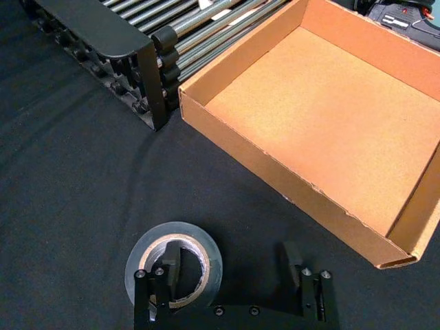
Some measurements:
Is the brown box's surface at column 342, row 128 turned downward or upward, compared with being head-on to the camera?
up

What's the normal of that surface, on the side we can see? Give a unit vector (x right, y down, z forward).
[0.04, -0.48, -0.87]

